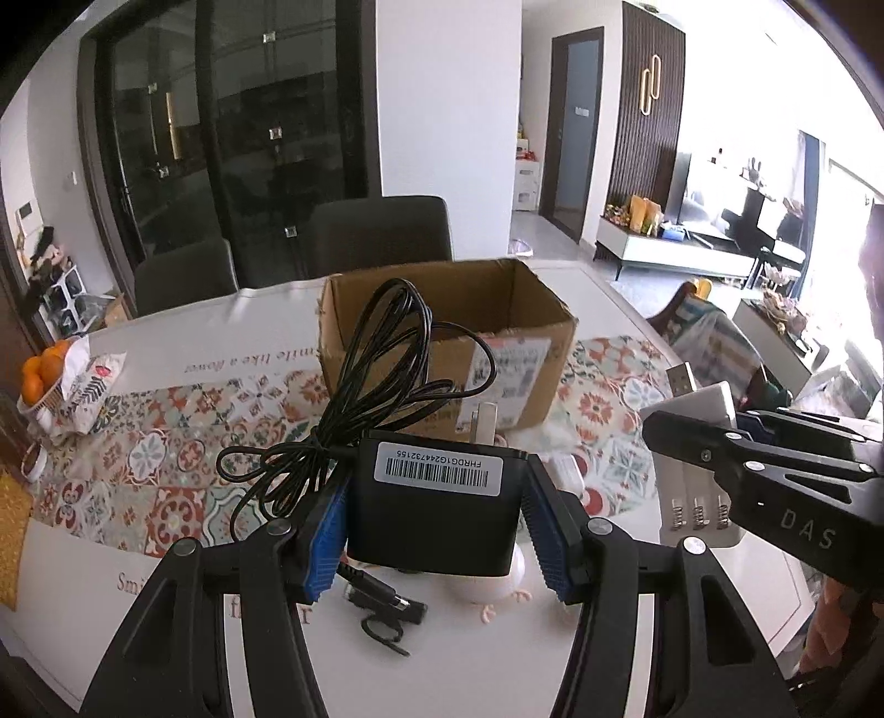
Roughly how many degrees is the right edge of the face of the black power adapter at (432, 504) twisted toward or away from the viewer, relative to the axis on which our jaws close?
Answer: 3° away.
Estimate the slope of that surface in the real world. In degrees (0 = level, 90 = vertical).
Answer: 32°.
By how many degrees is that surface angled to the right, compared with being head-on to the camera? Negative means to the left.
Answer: 3
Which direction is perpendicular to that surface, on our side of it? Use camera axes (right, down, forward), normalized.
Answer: x=0.07, y=-0.29, z=-0.96
